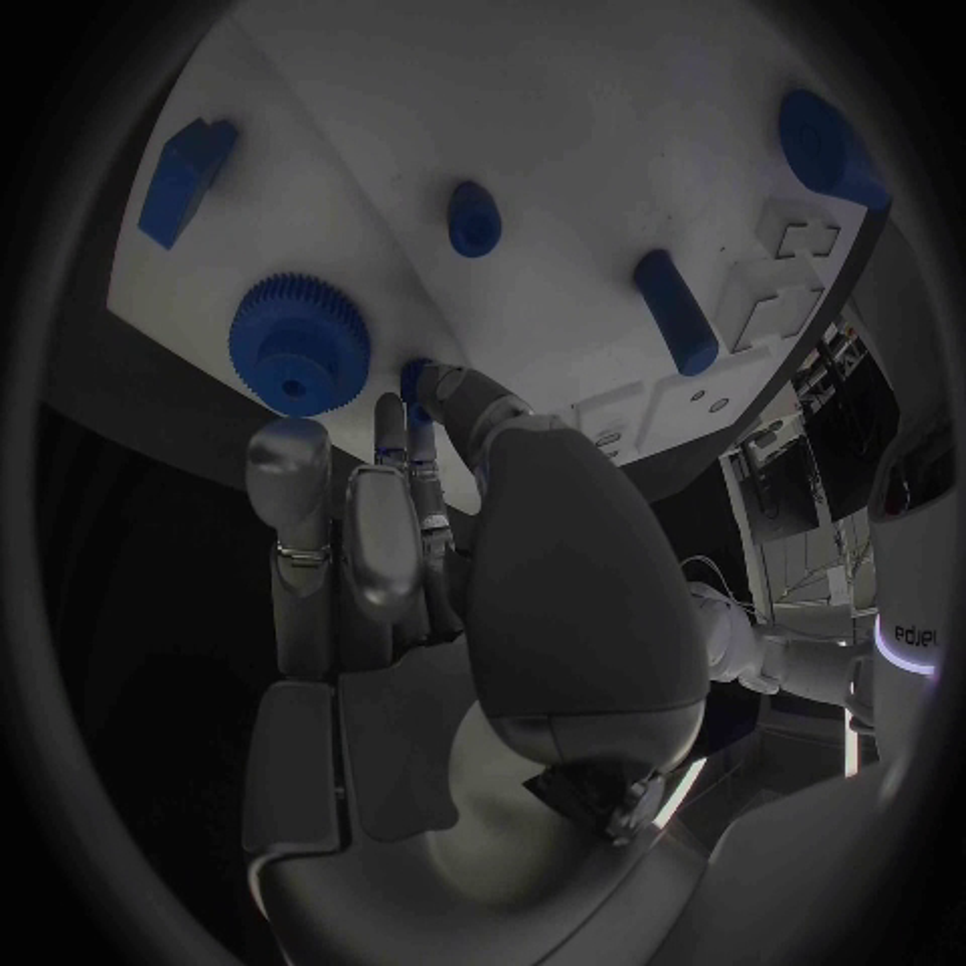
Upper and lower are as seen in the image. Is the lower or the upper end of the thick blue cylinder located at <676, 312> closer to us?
lower
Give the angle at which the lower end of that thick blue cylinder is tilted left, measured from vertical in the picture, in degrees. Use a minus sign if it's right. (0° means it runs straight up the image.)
-29
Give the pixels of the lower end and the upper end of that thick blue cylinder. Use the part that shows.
<704, 370> and <643, 258>
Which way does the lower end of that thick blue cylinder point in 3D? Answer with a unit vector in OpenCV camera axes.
x=0.22, y=0.93, z=-0.29
